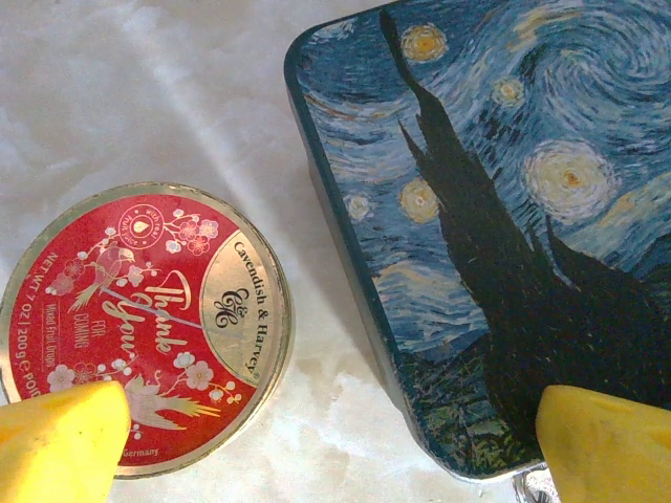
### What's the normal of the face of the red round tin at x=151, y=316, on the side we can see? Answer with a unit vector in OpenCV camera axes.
[0.00, -0.23, -0.97]

